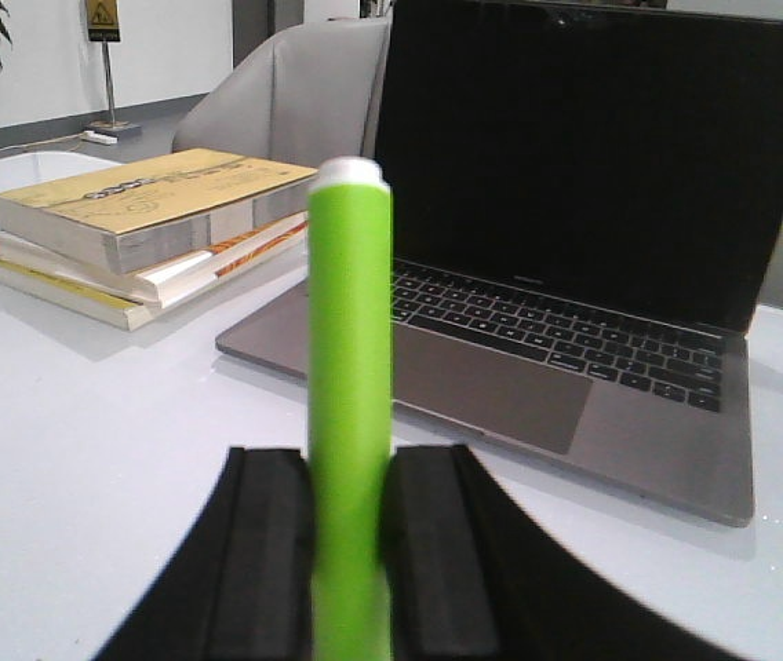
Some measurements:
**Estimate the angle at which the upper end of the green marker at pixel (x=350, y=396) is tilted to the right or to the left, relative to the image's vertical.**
1° right

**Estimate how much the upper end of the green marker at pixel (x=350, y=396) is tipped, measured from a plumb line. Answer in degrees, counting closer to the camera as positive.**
-29

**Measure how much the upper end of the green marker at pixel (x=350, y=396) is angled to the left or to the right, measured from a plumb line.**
2° left

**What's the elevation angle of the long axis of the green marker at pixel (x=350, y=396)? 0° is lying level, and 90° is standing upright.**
61°

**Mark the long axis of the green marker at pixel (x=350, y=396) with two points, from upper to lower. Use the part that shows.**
(x=356, y=157) and (x=345, y=660)

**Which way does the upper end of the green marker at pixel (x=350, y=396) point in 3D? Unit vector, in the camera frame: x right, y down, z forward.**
x=0.02, y=-1.00, z=0.00

